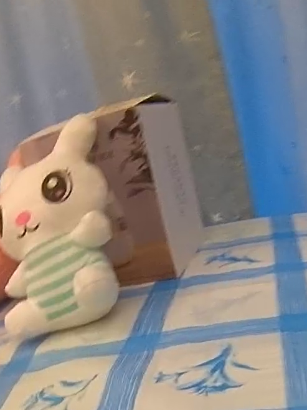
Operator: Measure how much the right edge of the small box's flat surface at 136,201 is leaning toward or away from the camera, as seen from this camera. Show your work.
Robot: Normal (right, down, forward): (-0.08, 0.16, -0.98)
Result: Toward by 6°.
